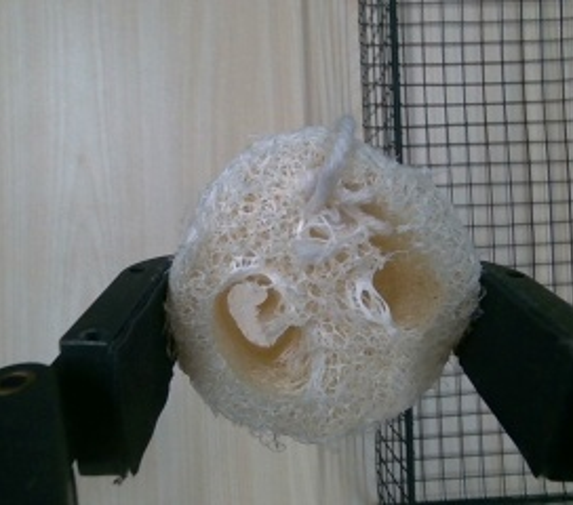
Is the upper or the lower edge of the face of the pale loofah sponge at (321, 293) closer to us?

The upper edge.

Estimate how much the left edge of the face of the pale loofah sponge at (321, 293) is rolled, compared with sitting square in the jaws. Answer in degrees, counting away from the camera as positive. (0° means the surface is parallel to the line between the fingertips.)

-3

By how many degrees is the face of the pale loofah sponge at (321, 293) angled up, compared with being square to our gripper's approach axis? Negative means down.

10

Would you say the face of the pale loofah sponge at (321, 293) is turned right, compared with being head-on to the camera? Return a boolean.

True

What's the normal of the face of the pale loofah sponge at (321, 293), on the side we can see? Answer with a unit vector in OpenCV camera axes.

(0.08, 0.14, -0.99)

